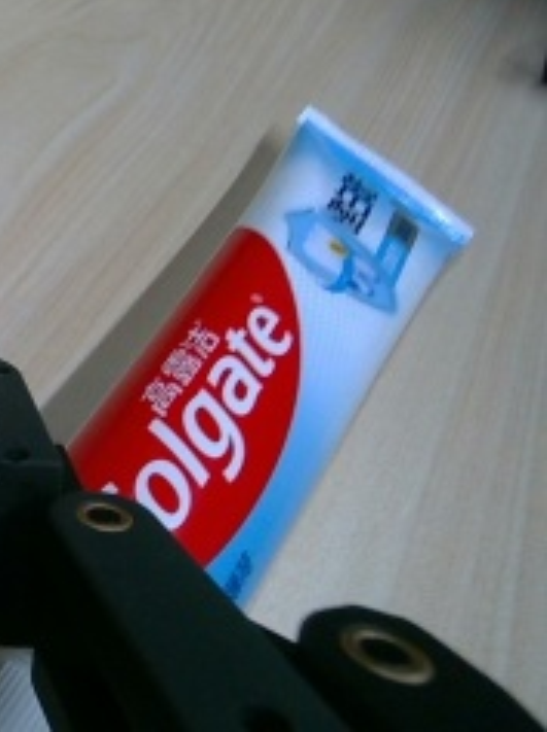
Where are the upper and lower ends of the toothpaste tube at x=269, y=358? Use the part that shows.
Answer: x=406, y=135 and x=152, y=548
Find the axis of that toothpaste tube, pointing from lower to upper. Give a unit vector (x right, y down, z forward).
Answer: x=0.32, y=-0.61, z=0.72
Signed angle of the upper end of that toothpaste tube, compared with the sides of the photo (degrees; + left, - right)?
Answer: -32
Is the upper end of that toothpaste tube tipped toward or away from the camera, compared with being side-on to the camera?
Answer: Away.
